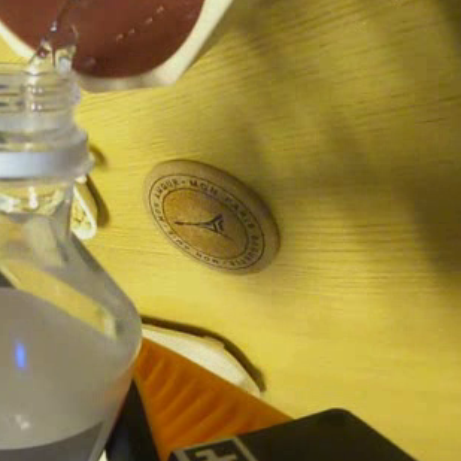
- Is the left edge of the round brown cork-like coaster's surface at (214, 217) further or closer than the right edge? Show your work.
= Normal (right, down, forward): x=-0.53, y=0.64, z=-0.56
Result: Further.
